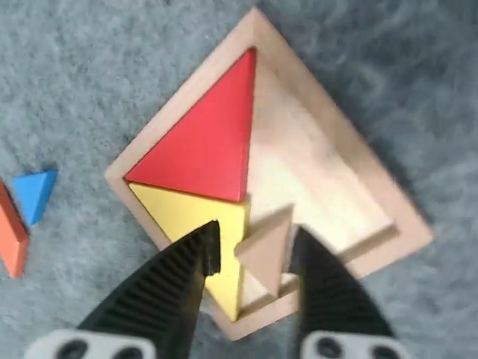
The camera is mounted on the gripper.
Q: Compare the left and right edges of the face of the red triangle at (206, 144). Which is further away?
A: left
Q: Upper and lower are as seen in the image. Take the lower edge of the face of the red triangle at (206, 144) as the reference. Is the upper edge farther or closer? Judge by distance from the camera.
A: closer
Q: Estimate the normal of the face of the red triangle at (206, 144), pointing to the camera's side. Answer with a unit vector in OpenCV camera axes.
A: x=-0.43, y=0.27, z=-0.86
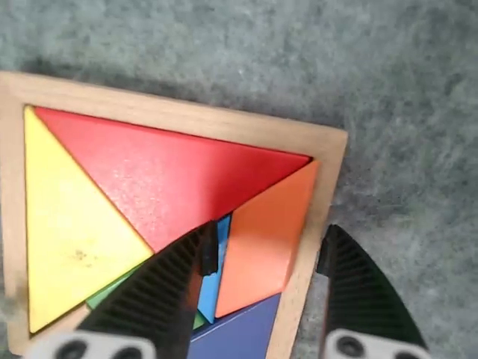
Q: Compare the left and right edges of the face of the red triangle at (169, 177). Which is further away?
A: left
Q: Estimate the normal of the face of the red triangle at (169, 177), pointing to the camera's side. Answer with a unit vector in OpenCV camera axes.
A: x=-0.09, y=0.30, z=-0.95
